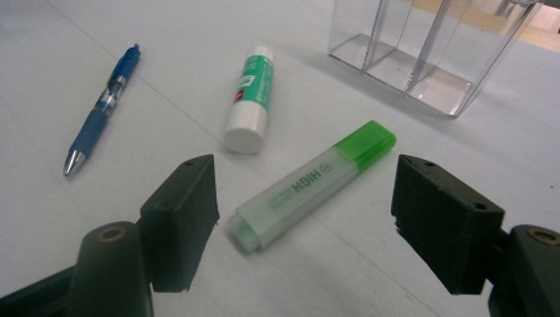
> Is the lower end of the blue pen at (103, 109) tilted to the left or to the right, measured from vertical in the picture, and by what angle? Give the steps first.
Ends: lower (67, 176); upper (136, 44)
Result: to the left by 28°
